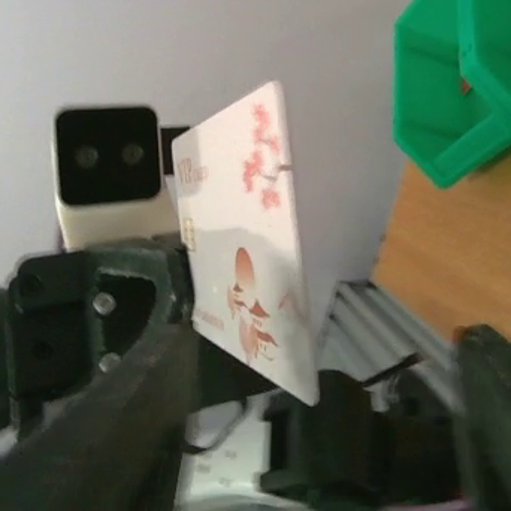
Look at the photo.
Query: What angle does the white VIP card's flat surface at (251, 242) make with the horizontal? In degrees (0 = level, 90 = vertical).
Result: 19°.
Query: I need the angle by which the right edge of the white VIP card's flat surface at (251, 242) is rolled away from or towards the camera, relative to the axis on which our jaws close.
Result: 63° towards.
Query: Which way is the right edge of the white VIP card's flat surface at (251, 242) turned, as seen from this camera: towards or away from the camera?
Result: Towards.
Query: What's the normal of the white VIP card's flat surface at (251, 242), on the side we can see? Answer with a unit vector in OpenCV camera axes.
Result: x=-0.94, y=0.14, z=-0.32
